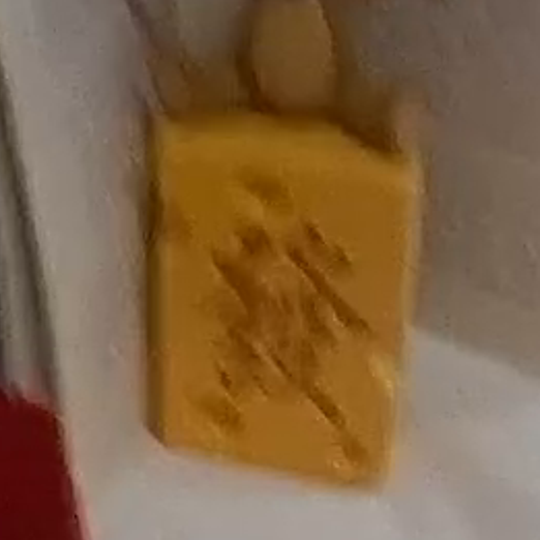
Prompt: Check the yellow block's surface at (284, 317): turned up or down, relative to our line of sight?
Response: down

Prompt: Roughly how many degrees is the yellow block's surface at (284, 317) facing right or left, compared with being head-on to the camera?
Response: left by 10 degrees

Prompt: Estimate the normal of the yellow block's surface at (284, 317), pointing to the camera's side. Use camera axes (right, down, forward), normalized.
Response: x=-0.15, y=0.42, z=-0.89

